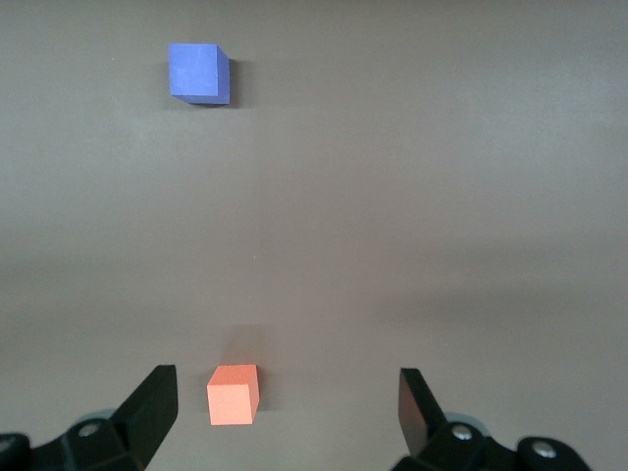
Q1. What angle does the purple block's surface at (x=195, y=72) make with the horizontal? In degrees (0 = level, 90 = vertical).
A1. 14°.

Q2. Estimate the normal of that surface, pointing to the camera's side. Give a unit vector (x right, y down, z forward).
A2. [0.00, 0.40, -0.92]

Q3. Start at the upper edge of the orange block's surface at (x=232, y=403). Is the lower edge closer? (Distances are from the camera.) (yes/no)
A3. No.

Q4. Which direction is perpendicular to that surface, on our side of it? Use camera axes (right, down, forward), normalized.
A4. [-0.02, 0.14, -0.99]

